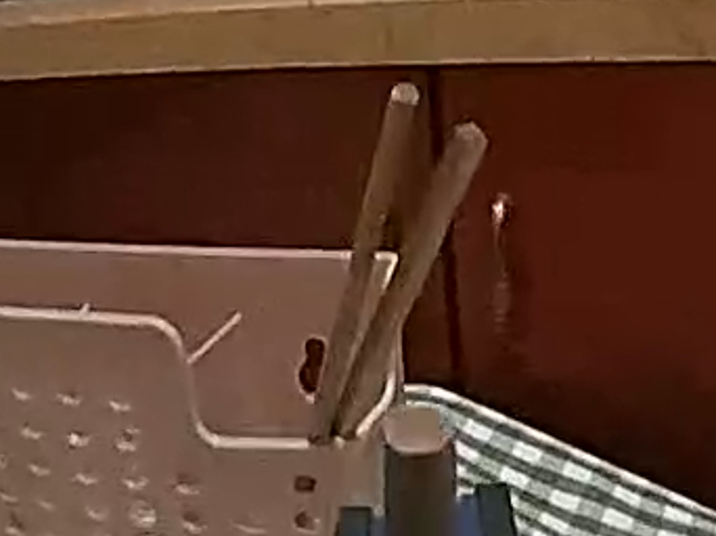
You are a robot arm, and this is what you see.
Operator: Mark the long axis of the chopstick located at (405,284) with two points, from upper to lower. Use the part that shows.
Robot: (477,125) and (332,444)
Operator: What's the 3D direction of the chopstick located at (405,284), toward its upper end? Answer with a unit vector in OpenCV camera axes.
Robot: x=0.26, y=-0.64, z=-0.72
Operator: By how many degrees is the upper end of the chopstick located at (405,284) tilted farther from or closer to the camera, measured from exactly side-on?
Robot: 47 degrees closer.
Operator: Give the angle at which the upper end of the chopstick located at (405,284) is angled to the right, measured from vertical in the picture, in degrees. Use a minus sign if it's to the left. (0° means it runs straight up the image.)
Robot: 24
